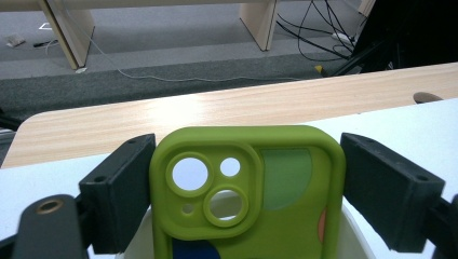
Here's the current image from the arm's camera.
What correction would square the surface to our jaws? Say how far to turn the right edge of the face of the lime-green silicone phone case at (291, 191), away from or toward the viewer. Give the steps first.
Normal (right, down, forward): x=0.11, y=0.17, z=-0.98
Line between the fingertips: x=1.00, y=0.00, z=0.00
Result: turn it 6° toward the viewer
